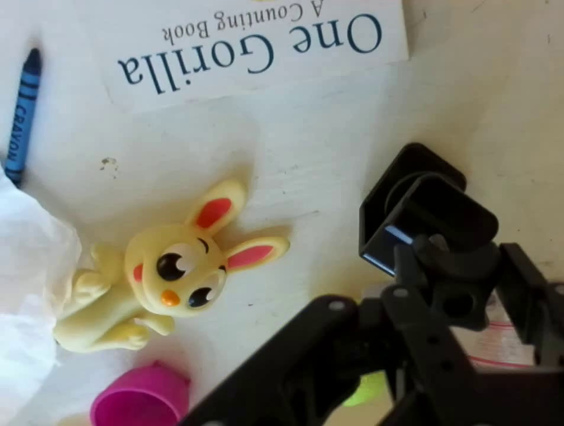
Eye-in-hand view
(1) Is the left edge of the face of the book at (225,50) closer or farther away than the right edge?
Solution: farther away
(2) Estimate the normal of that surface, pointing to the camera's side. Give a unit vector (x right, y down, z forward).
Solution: x=-0.19, y=0.35, z=-0.92
